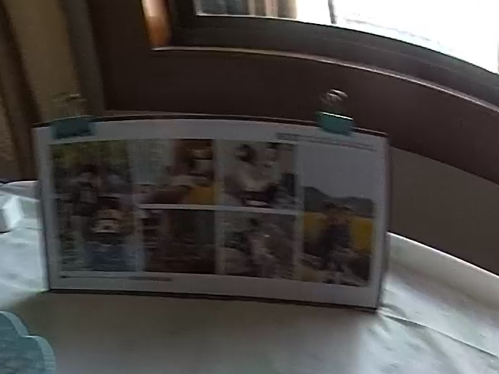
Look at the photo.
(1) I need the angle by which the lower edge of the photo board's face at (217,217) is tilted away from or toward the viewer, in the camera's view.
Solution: 6 degrees away
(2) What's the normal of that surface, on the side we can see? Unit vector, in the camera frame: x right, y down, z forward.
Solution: (0.13, 0.04, -0.99)
